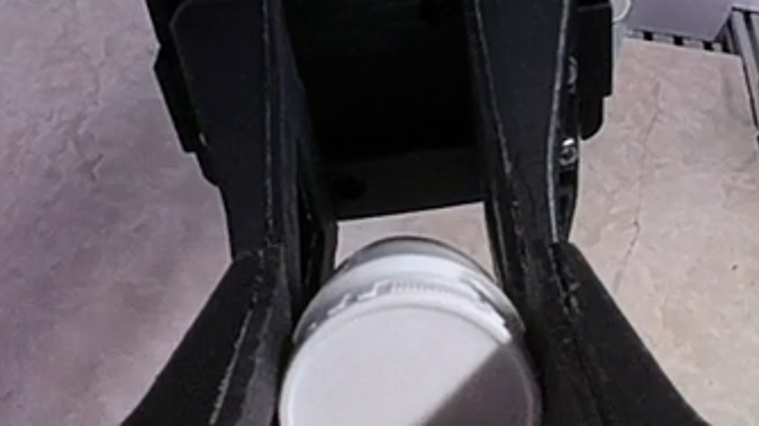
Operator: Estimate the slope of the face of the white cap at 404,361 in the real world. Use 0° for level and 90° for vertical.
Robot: 48°
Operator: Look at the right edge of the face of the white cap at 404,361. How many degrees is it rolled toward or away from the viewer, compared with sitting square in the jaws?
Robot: toward by 1°
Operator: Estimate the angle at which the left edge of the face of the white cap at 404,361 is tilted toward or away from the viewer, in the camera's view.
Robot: away by 1°
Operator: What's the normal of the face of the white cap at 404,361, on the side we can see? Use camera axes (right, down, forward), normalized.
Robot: [-0.04, 0.05, -1.00]
